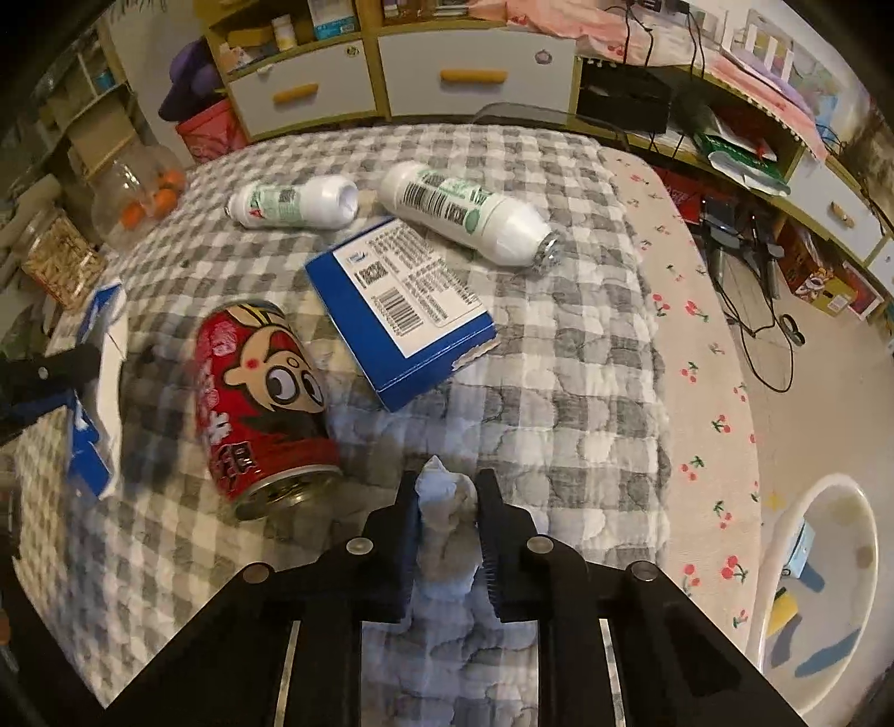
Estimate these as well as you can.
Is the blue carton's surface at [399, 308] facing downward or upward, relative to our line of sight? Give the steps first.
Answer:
Normal (right, down, forward): x=-0.09, y=-0.45, z=-0.89
Result: up
